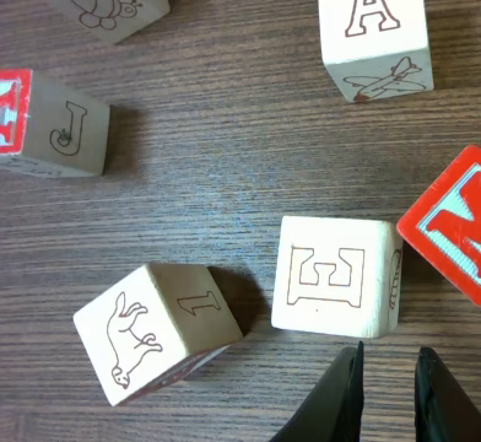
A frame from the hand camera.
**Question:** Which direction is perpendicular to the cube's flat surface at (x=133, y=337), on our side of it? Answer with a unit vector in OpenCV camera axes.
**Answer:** (-0.52, -0.11, -0.85)

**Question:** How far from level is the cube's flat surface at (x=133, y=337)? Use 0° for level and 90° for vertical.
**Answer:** 2°.

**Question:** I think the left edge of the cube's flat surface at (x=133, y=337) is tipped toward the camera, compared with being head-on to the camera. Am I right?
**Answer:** No.

